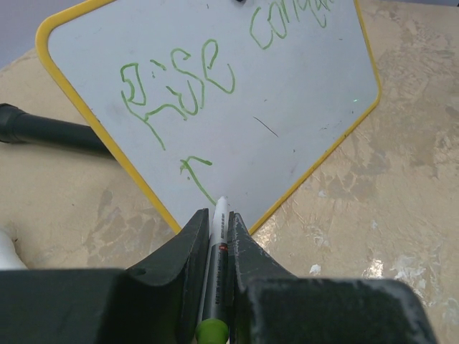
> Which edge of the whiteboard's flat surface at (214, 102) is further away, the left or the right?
right
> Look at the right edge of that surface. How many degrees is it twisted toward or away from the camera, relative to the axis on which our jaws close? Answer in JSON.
{"direction": "away", "degrees": 32}
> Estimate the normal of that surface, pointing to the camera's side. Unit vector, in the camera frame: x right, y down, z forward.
(0.52, 0.09, -0.85)
